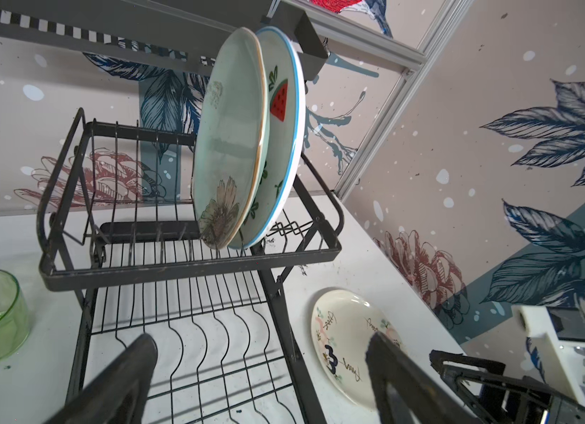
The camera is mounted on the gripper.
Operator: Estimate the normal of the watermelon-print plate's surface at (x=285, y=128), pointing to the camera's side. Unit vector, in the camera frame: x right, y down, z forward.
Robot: x=-0.76, y=-0.08, z=-0.65
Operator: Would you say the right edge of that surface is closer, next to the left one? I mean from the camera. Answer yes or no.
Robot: Yes
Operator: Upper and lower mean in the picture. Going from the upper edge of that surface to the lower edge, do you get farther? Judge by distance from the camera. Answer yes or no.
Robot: No
